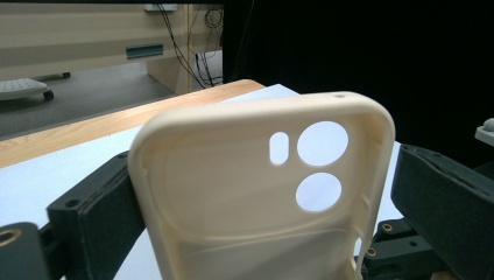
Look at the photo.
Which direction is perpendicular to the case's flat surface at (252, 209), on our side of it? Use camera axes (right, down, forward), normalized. (0.17, 0.37, -0.91)
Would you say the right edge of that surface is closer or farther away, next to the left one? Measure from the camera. farther away
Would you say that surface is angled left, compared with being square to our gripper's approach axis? no
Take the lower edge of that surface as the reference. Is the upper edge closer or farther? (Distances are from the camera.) closer
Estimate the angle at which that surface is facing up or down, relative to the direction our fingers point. down by 5°
